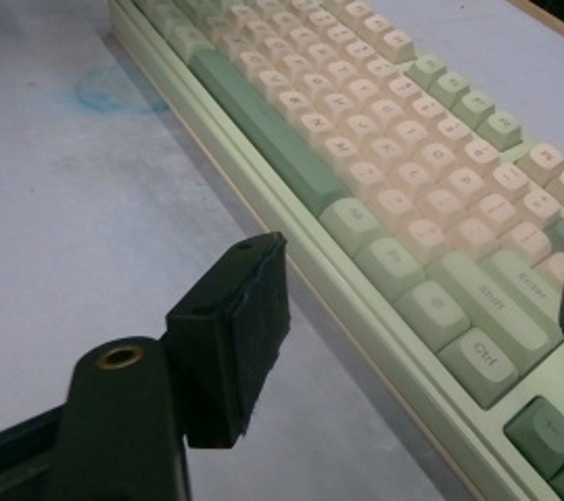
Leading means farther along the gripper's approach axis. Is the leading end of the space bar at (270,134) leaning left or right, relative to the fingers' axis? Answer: left
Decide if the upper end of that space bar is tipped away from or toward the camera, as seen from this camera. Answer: away from the camera
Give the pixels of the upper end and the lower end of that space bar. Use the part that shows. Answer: (198,51) and (332,206)
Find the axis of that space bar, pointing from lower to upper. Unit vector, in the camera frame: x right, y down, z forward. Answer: [-0.50, -0.68, 0.53]
